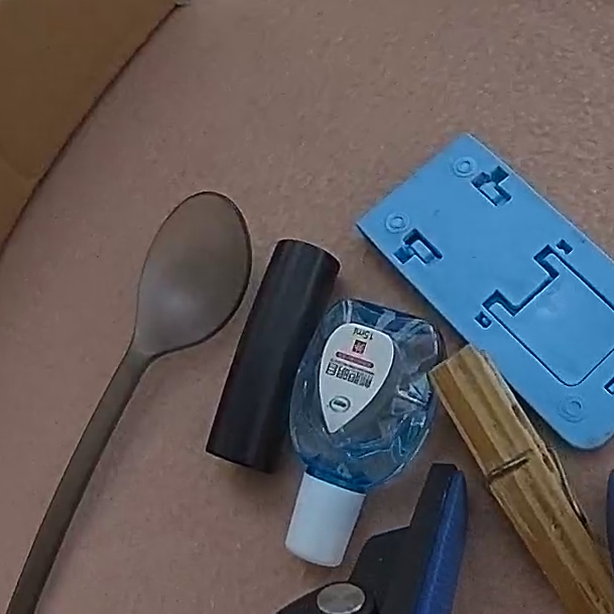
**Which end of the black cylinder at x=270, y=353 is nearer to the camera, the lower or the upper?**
Lower

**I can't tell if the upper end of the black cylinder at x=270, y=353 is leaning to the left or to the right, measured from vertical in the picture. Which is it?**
Right

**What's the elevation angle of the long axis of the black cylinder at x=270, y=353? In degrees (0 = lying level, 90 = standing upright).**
3°

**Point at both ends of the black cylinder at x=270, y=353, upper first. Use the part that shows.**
x=306, y=242 and x=240, y=465

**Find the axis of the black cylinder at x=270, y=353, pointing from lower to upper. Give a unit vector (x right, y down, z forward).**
x=0.29, y=-0.93, z=0.22

